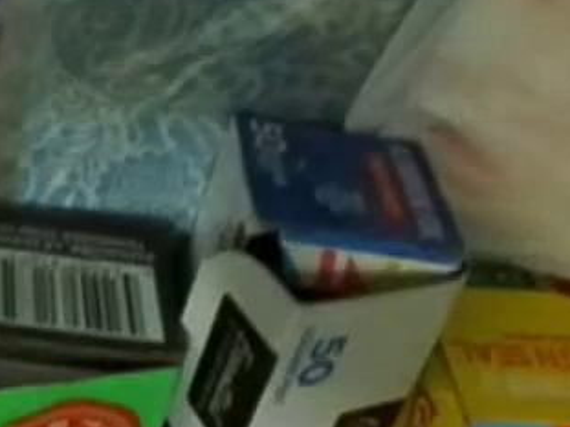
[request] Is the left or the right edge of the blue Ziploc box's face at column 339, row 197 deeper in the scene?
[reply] Right
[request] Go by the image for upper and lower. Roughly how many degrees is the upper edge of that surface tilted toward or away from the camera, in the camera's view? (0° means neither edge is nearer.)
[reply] 54 deg away
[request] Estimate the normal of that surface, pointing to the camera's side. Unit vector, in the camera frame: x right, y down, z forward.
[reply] [0.27, -0.77, -0.58]
